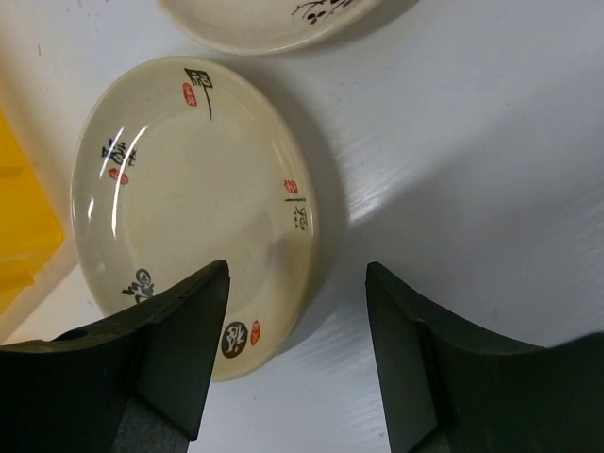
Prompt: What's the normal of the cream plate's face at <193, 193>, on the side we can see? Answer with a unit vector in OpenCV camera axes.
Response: [-0.45, 0.13, -0.88]

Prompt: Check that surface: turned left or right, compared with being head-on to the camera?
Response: Left.

